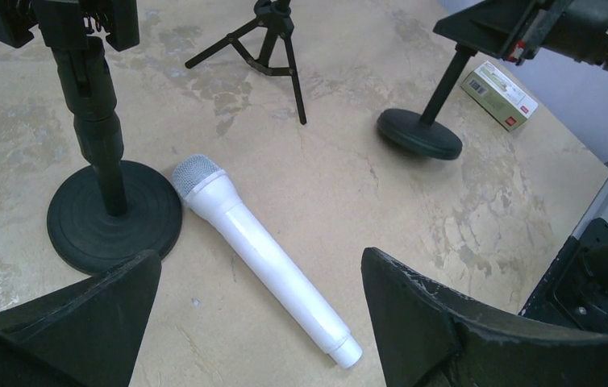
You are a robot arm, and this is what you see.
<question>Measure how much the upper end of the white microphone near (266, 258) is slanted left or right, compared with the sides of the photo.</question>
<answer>40 degrees left</answer>
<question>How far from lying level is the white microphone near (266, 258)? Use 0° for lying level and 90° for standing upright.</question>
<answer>5 degrees</answer>
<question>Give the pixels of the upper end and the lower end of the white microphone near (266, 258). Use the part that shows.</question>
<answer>(185, 159) and (354, 364)</answer>
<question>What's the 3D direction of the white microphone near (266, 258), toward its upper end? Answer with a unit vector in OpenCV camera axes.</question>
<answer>(-0.65, -0.76, 0.03)</answer>
